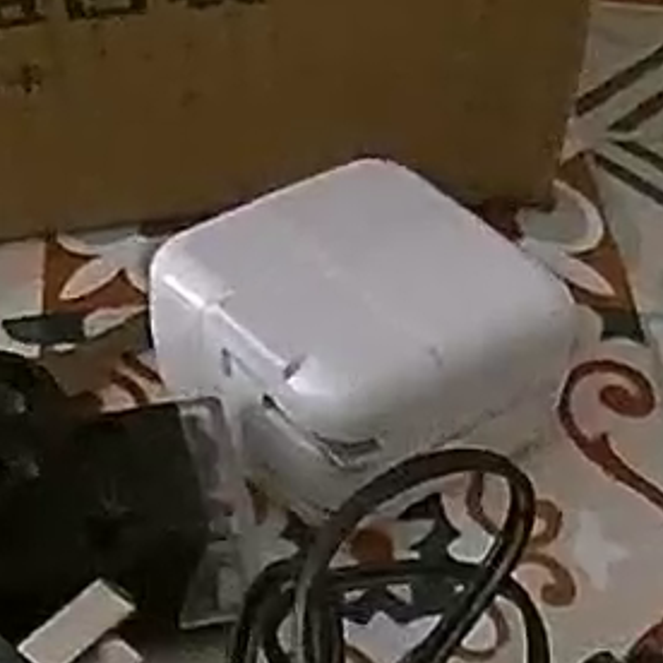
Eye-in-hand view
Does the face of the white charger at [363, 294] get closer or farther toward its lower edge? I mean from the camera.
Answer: Closer.
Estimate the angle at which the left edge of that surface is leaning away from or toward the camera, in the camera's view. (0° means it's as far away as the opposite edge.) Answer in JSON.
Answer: {"direction": "toward", "degrees": 5}
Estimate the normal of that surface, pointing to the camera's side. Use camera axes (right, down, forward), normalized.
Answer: [0.04, -0.72, -0.70]
